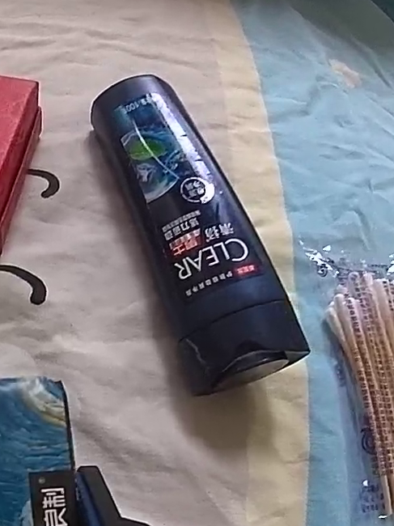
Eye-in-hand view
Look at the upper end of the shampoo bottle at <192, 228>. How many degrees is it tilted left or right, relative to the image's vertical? 24 degrees left
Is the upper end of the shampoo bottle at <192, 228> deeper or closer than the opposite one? Deeper
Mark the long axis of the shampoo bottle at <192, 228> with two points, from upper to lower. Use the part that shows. <116, 83> and <252, 381>
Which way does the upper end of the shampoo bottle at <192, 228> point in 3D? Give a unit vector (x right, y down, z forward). x=-0.35, y=-0.84, z=0.42
